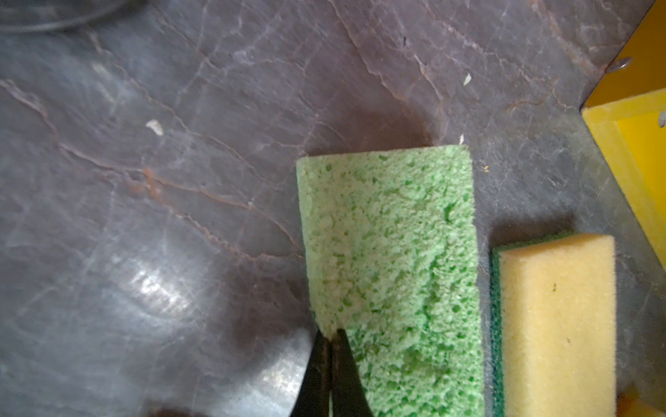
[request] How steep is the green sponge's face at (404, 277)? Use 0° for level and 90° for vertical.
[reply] 7°
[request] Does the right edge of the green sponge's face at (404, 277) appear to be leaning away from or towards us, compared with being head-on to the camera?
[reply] away
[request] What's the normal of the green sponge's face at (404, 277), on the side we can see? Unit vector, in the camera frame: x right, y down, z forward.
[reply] (0.17, 0.04, -0.98)
